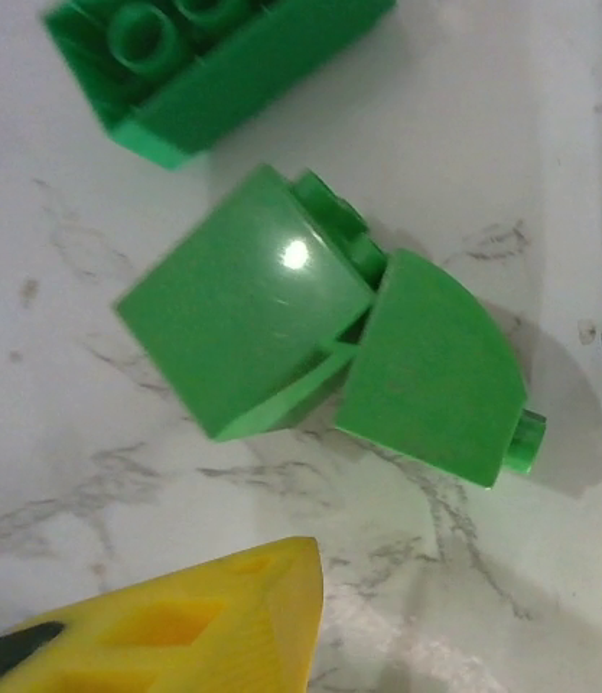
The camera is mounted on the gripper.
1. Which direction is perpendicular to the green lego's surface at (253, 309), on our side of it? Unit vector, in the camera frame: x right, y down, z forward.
[-0.41, -0.04, -0.91]
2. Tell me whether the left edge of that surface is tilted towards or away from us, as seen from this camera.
Away.
